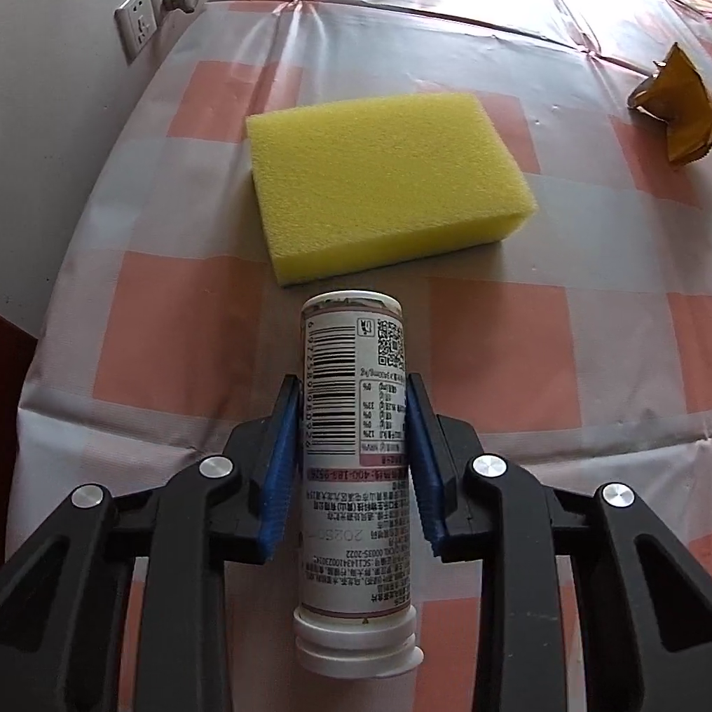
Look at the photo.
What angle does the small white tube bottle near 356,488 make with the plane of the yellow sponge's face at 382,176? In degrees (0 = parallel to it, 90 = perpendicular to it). 2°
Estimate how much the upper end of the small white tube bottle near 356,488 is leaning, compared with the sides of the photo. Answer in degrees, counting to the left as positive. 0
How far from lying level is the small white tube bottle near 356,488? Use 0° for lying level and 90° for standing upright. 1°
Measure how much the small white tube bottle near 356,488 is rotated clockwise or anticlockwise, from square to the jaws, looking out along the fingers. 0°
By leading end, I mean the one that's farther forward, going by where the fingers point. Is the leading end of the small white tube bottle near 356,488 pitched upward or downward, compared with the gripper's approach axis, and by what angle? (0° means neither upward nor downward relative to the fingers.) 50° up
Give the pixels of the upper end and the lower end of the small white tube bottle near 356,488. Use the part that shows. 355,290 and 357,680
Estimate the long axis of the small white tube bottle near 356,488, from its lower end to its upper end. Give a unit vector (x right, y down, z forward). x=-0.01, y=-0.97, z=0.24
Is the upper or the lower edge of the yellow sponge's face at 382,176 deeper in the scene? upper
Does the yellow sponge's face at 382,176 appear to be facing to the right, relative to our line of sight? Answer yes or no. yes
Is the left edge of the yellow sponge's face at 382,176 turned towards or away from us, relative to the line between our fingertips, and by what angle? 4° towards
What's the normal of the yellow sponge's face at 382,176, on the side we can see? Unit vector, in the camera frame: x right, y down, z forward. x=0.10, y=-0.20, z=-0.97
